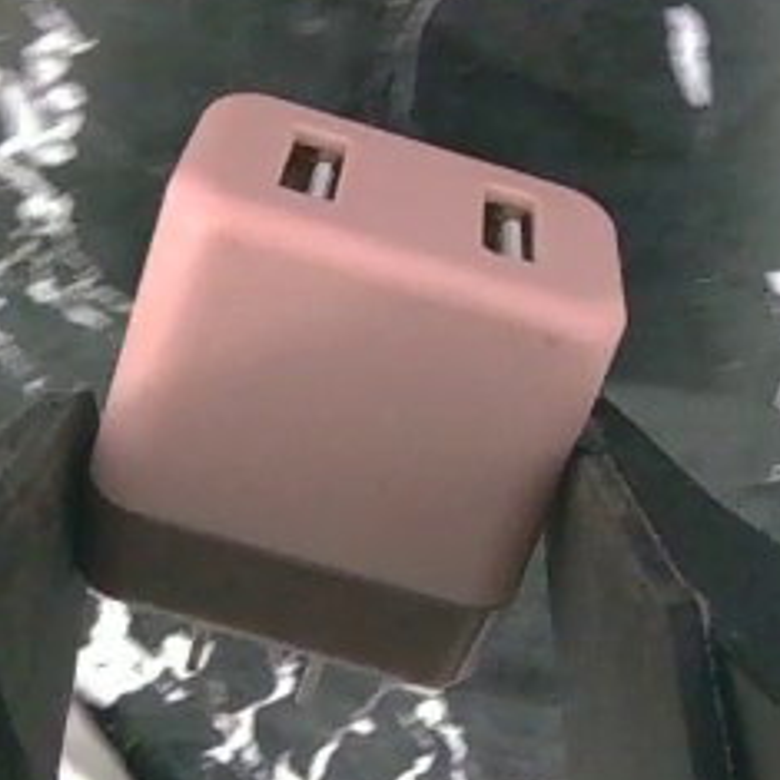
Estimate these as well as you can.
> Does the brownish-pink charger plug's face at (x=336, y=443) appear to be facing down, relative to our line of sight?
yes
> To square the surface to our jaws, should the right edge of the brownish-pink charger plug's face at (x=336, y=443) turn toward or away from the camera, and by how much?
turn it away from the camera by 3 degrees
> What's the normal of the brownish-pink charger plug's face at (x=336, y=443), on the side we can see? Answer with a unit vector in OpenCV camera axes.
x=-0.03, y=0.51, z=-0.86
